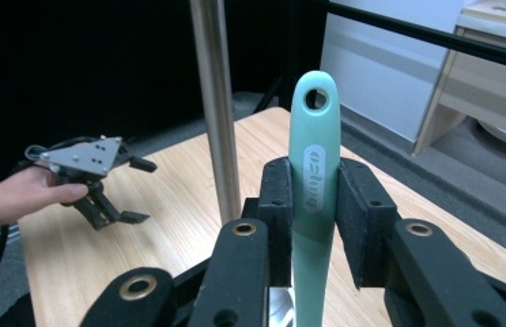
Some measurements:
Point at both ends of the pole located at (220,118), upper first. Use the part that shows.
(207,0) and (231,222)

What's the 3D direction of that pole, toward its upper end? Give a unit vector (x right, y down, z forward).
(-0.02, -0.73, -0.68)

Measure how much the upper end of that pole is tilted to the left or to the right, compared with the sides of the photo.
Left by 6 deg.

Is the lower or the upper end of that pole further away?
Lower.

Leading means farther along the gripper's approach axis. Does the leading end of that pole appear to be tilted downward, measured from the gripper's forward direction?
Yes.

